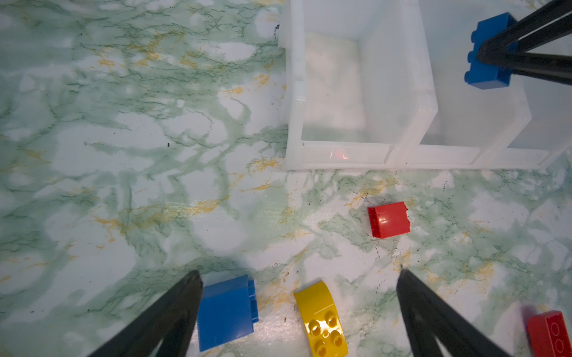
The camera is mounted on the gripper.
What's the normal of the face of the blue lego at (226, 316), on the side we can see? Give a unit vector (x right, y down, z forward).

x=0.17, y=-0.15, z=-0.97

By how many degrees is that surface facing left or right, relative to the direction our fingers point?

16° right.

